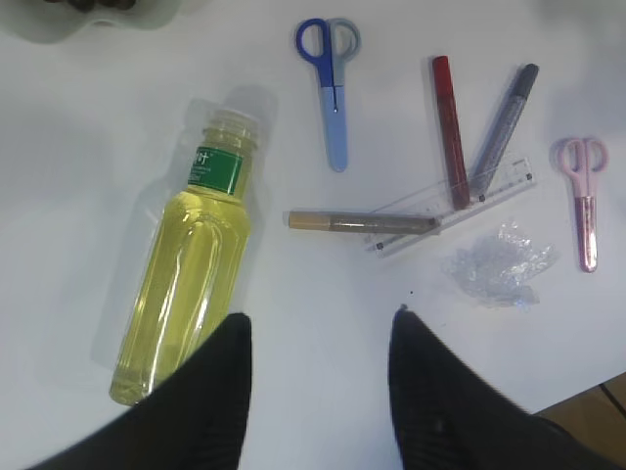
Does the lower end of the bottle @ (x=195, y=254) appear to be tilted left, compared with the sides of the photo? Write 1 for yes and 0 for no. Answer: 1
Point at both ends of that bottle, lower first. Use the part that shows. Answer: (x=143, y=408) and (x=242, y=115)
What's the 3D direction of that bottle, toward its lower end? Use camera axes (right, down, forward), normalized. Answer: (-0.28, 0.95, -0.12)
